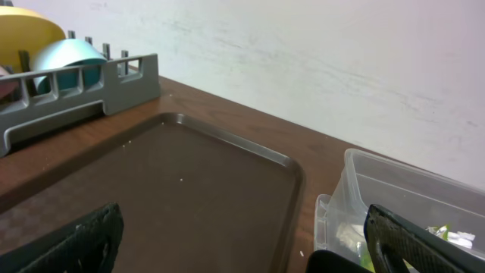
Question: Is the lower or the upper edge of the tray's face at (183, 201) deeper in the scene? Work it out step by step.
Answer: Normal (right, down, forward): [0.22, -0.84, -0.49]
Result: upper

